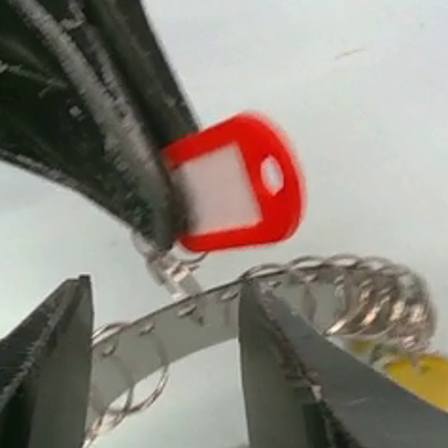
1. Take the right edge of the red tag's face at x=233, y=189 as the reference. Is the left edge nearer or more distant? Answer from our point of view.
More distant
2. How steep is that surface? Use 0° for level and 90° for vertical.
73 degrees
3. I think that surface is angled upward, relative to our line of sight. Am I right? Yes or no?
No
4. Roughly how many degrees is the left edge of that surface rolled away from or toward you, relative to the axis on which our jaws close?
Away by 57 degrees
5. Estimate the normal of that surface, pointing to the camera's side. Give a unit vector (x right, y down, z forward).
(-0.81, 0.27, -0.53)
